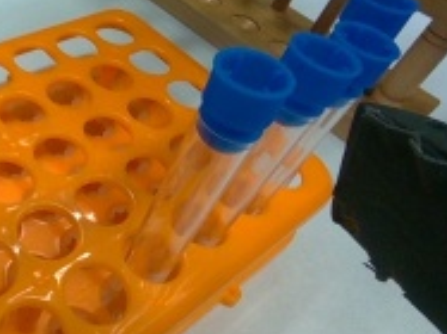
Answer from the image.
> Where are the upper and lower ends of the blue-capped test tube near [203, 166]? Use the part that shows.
[267, 54] and [140, 275]
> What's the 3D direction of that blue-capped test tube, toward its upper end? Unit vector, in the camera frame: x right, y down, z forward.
x=0.37, y=-0.61, z=-0.70
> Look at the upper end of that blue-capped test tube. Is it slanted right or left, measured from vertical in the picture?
right
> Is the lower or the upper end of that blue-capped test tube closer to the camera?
upper
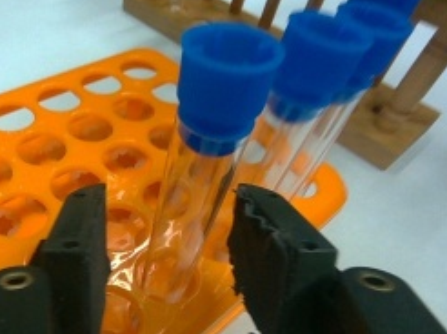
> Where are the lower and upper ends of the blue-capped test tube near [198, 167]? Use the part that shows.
[158, 299] and [240, 24]
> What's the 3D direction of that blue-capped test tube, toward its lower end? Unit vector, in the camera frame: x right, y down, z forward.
x=-0.24, y=0.67, z=0.70
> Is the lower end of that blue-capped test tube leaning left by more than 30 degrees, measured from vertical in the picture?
no
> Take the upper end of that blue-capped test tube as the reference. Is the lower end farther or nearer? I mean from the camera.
farther
